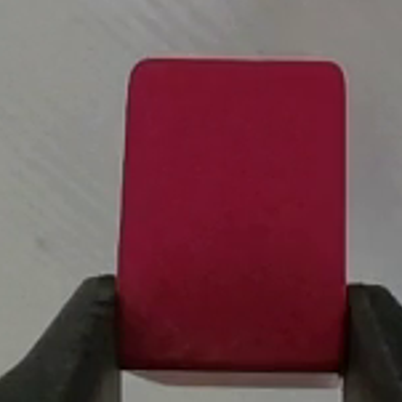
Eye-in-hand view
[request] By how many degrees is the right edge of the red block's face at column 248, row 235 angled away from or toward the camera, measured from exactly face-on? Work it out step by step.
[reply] Normal (right, down, forward): (-0.08, -0.16, -0.98)
Result: toward by 2 degrees
